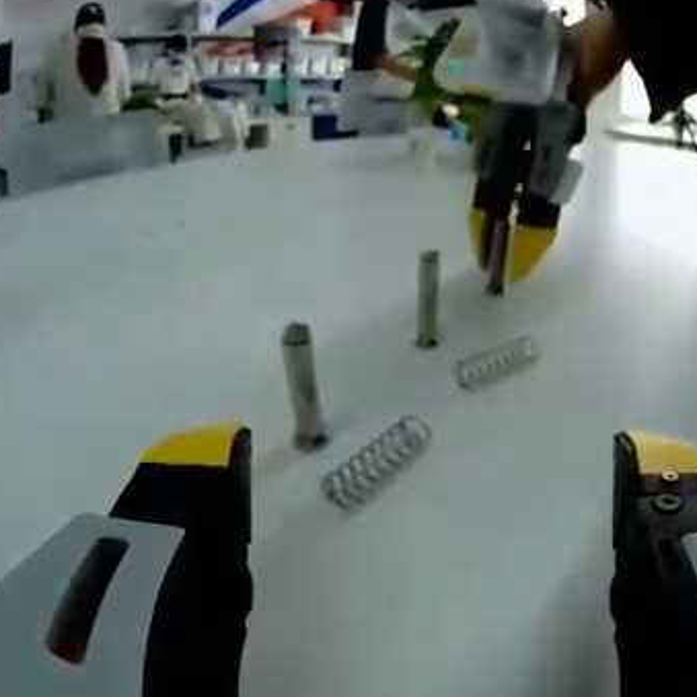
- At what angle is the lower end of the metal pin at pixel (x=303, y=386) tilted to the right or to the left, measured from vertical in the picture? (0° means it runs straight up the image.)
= To the right by 8 degrees
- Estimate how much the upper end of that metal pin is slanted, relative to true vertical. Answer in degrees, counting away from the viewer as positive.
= -2
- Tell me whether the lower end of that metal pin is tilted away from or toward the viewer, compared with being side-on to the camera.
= Away from the viewer
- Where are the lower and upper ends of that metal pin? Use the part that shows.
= (x=313, y=449) and (x=294, y=323)
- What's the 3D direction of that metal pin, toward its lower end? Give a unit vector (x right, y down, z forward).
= [0.04, 0.82, 0.57]
